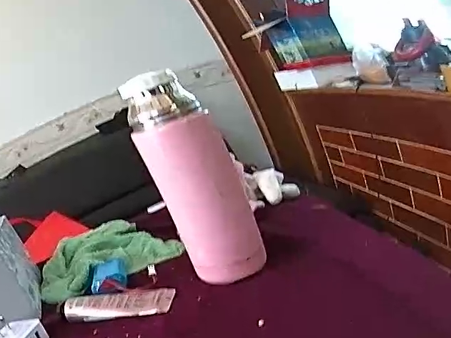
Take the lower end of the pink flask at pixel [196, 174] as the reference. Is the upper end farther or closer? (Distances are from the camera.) closer
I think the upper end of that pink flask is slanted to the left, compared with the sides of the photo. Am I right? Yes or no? yes
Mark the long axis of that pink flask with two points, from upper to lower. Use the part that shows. [139, 75] and [241, 280]
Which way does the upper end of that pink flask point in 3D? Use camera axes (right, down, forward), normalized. x=-0.36, y=-0.92, z=-0.16
